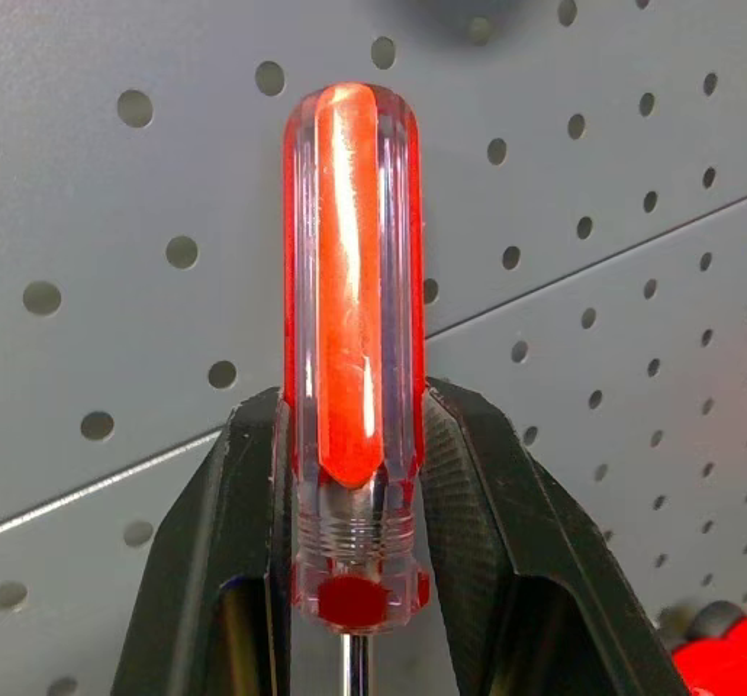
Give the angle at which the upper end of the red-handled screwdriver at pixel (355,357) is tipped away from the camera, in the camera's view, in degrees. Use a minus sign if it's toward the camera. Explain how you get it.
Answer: Ends: upper (354,82); lower (354,634)
Axis, lower to upper (right, down, forward): [0.00, -1.00, 0.08]
Result: 5
